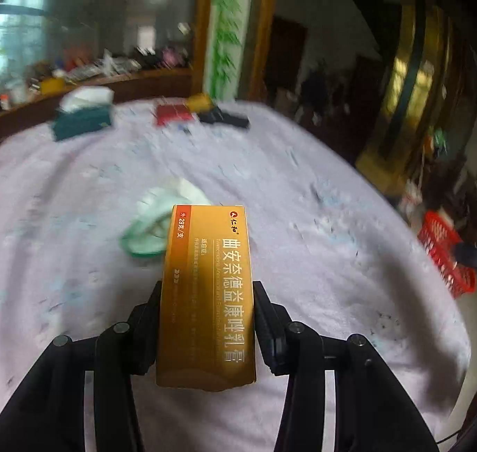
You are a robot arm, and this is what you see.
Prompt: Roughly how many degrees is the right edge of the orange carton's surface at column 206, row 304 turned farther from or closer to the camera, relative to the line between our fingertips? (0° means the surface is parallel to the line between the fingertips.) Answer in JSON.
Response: {"direction": "farther", "degrees": 2}

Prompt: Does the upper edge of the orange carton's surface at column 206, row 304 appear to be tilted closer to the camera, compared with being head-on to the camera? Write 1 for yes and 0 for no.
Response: 0

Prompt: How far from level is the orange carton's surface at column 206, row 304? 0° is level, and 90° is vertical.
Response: 6 degrees.

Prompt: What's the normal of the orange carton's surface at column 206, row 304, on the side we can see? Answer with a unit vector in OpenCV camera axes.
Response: [0.16, -0.61, -0.78]

